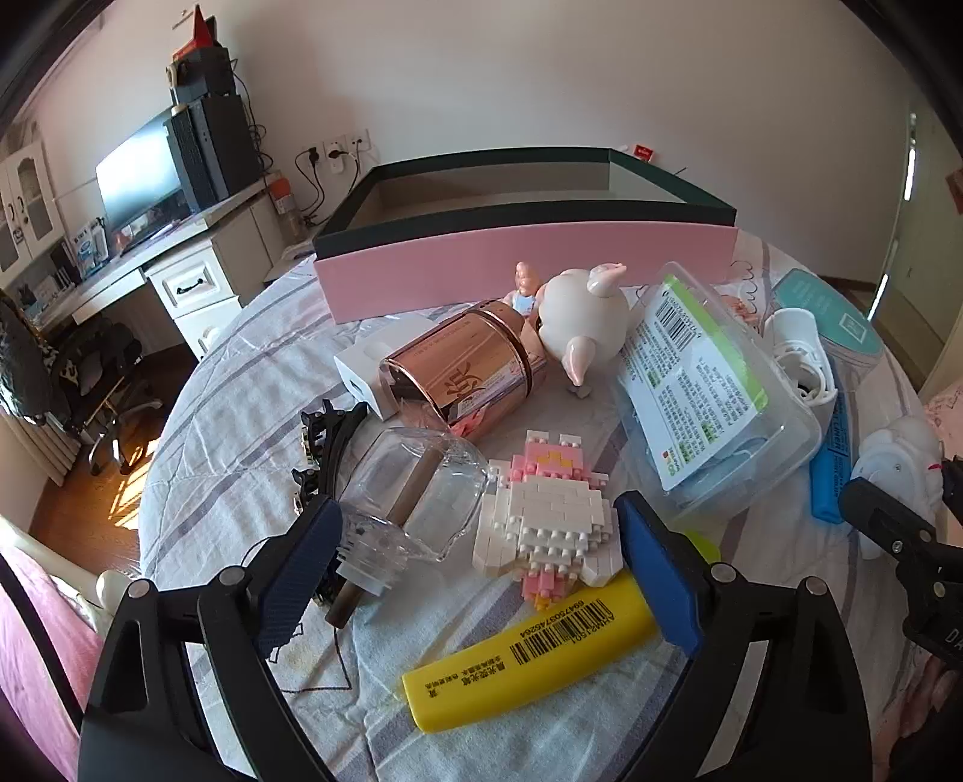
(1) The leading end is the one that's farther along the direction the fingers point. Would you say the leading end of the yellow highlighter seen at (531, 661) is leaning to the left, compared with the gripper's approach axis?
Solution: no
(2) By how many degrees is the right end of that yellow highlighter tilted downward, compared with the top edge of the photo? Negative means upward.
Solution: -25
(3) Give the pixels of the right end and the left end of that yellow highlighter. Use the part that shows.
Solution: (645, 595) and (408, 708)
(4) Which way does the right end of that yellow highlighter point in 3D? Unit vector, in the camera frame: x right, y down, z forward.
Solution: x=0.90, y=-0.39, z=0.19
